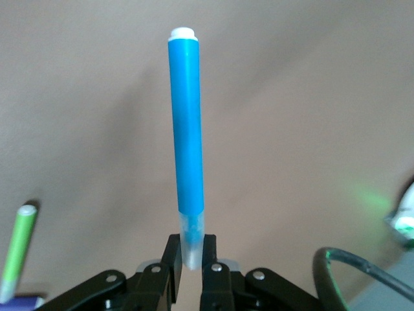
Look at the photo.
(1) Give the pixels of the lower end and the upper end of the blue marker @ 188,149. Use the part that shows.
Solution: 193,269 and 183,27
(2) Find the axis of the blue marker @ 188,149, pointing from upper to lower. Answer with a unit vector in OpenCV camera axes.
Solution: x=0.02, y=0.96, z=0.29
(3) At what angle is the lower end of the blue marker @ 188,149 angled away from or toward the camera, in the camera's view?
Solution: 19° away
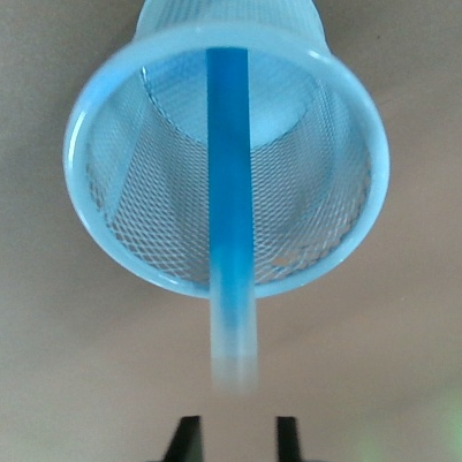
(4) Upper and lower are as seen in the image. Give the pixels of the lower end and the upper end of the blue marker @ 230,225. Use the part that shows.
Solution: 234,389 and 226,47
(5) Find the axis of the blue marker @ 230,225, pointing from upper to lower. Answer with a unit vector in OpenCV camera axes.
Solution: x=0.02, y=0.96, z=-0.29
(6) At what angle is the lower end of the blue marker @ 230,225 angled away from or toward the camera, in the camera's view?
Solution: 20° toward
